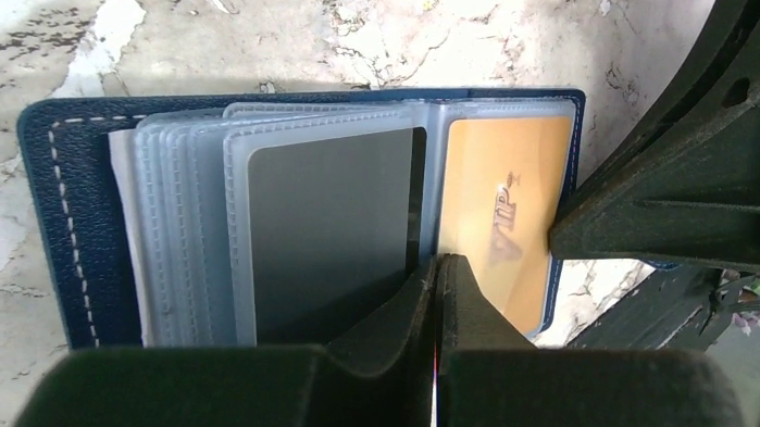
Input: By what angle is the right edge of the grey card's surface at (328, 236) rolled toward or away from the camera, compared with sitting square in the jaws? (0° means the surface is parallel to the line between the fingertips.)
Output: away by 49°
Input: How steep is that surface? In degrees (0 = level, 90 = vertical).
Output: 10°
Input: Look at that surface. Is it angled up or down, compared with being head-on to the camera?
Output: down
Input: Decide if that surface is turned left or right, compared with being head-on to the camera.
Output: right
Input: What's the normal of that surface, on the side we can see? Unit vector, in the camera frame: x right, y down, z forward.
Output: x=0.65, y=0.25, z=-0.72
